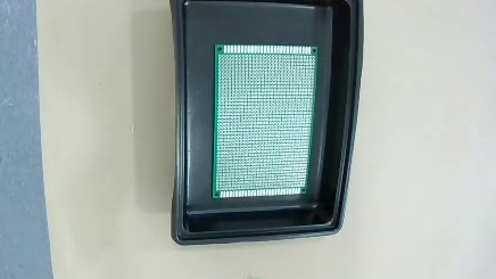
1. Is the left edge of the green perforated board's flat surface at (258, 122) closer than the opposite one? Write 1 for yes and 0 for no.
1
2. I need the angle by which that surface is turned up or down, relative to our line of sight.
15° down
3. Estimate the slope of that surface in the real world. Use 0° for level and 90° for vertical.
1°
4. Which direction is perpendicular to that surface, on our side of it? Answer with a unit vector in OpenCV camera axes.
[0.25, 0.30, -0.92]
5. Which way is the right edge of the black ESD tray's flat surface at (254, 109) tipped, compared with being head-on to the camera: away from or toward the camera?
Away from the camera
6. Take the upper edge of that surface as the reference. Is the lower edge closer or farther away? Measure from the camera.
Farther away
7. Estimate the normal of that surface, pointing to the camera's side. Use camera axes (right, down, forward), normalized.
[0.25, 0.30, -0.92]
